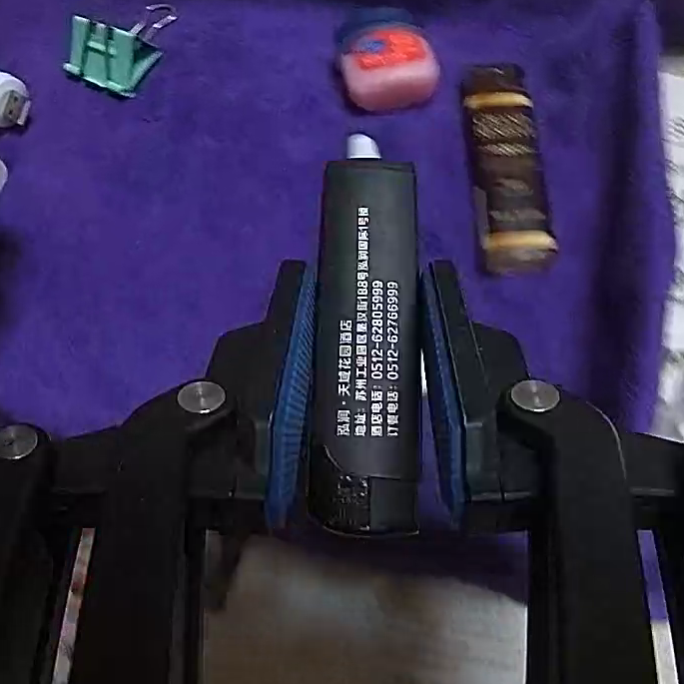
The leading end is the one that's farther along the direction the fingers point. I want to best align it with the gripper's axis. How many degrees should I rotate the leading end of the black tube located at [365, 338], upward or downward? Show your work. Ends: upper [366, 138]; lower [365, 535]
Axis, lower to upper (right, down, forward): (0.02, -0.97, 0.25)
Fingers: (0.03, -0.58, 0.82)
Result: turn it downward by 40°
